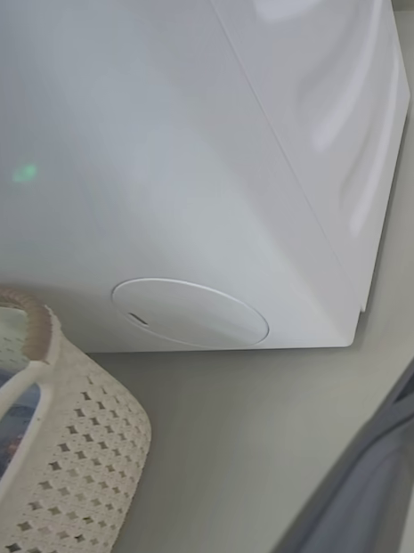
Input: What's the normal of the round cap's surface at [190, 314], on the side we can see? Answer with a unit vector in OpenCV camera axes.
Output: x=-0.32, y=0.81, z=-0.49
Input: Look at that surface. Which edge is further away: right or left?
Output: The left edge
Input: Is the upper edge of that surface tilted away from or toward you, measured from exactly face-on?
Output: Toward me
